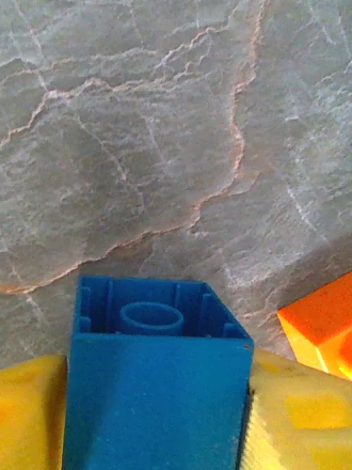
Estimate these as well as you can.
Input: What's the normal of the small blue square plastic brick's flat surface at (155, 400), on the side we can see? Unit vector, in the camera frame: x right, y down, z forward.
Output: x=0.15, y=0.19, z=-0.97
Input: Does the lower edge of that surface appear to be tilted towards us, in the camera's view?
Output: no
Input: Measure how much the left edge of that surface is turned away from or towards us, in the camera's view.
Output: 7 degrees towards
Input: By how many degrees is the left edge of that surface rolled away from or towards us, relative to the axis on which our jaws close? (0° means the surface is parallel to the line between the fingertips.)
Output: 6 degrees towards
